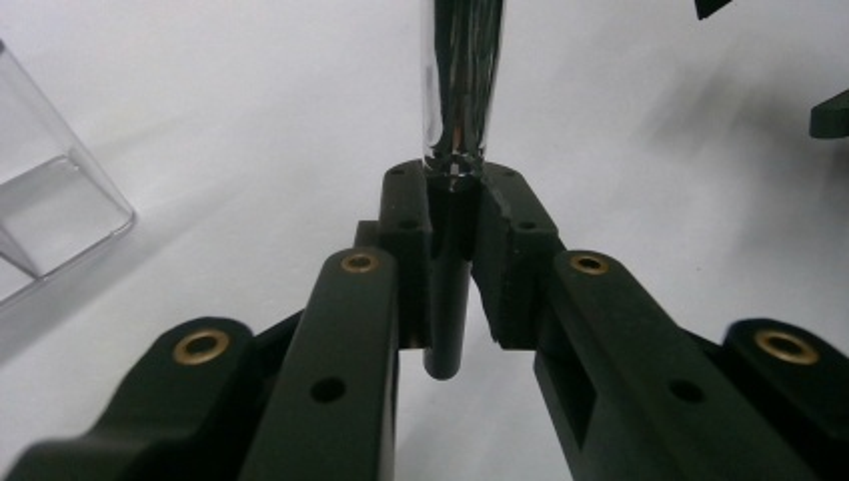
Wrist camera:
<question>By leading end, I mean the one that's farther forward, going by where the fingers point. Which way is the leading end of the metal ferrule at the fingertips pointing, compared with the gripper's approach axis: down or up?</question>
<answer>Down.</answer>
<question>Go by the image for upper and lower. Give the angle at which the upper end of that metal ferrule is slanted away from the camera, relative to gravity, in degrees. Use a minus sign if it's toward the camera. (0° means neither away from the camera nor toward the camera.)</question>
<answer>25</answer>
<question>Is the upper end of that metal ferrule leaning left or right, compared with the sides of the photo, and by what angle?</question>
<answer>2 degrees right.</answer>
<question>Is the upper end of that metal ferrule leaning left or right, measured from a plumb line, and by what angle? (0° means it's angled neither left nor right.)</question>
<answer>11 degrees left.</answer>
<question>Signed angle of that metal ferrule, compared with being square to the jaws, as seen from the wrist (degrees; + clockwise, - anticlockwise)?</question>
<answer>0</answer>
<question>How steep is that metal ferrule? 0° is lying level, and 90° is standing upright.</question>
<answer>63 degrees.</answer>
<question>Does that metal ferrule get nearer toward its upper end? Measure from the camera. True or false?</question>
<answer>True.</answer>
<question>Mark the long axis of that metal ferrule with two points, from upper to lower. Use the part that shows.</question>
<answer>x=460, y=0 and x=453, y=189</answer>
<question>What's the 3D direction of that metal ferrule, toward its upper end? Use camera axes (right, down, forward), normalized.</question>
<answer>x=0.00, y=-0.84, z=-0.54</answer>
